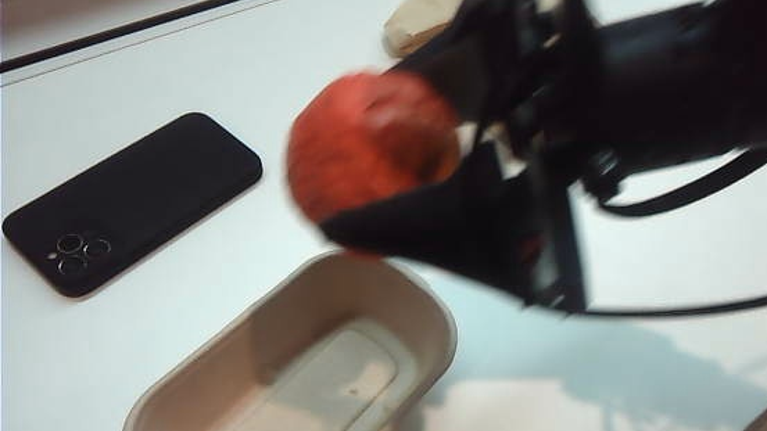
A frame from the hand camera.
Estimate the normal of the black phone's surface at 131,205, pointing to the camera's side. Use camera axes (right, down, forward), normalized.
x=0.05, y=-0.61, z=-0.79
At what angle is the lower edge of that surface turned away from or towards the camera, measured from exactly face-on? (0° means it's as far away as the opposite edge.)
39° towards
